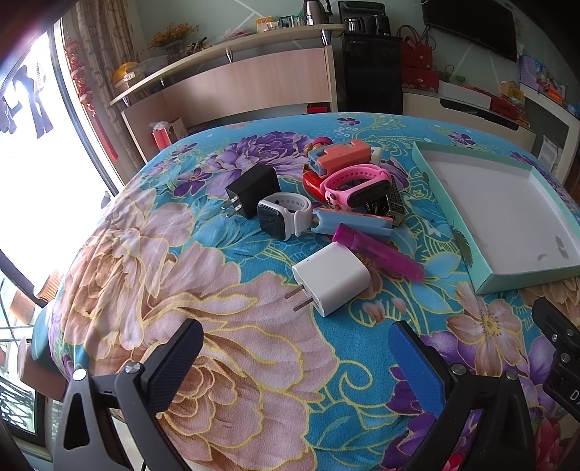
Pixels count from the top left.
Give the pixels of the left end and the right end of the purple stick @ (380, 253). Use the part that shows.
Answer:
(335, 229) and (424, 279)
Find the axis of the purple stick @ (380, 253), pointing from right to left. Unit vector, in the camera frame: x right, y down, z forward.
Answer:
[-0.89, -0.45, 0.08]
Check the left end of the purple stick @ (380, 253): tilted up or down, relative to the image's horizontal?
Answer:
up
